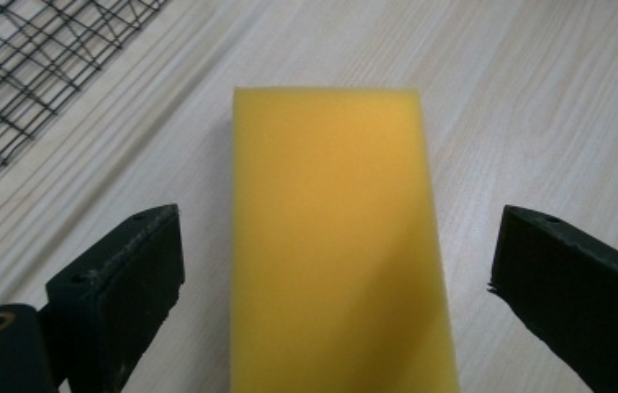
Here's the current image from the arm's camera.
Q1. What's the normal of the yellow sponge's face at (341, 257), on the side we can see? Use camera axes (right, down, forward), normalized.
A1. [0.08, -0.25, -0.96]

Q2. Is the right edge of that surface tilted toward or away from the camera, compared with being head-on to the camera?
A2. away

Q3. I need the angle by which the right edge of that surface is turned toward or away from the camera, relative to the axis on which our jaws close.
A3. 4 deg away

